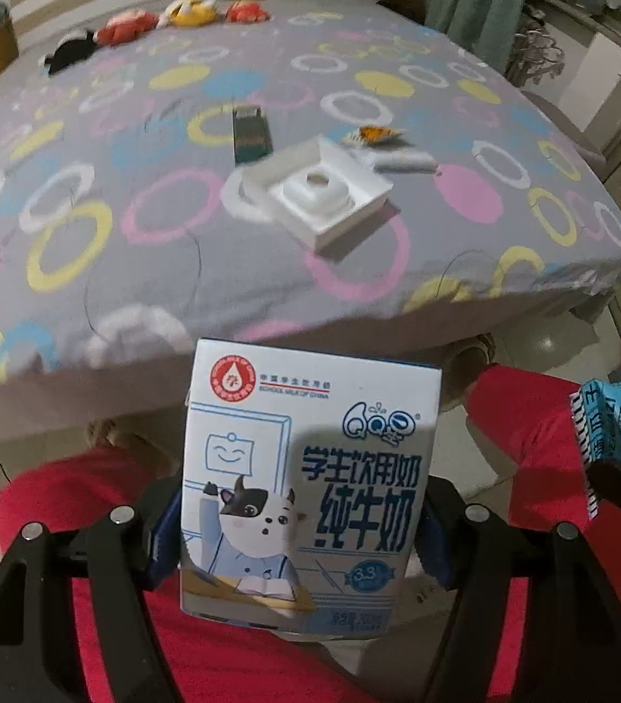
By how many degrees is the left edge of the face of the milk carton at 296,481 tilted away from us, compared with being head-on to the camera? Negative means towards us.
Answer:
0
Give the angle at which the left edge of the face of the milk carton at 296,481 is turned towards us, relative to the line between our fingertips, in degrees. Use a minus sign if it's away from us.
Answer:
0
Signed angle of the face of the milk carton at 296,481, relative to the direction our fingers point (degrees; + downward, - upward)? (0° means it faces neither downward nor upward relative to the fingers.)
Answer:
-19
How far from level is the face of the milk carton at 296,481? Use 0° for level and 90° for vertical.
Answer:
15°
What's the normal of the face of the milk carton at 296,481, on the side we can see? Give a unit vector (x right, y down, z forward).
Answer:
(0.05, -0.09, -0.99)
